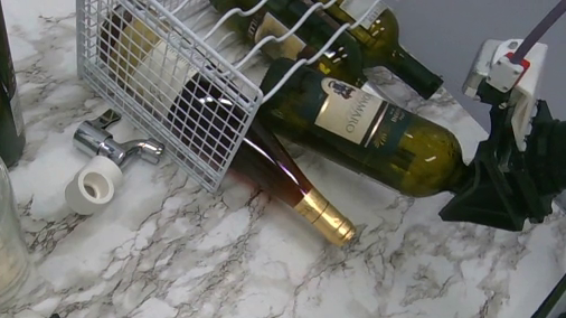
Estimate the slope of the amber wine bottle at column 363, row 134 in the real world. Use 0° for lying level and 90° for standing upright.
9°.
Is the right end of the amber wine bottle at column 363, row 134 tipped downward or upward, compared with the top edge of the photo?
Downward.
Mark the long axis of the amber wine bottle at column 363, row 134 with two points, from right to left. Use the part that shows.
column 464, row 181 and column 268, row 90
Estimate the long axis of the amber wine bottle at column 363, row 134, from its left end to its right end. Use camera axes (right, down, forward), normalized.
(0.90, 0.43, -0.08)
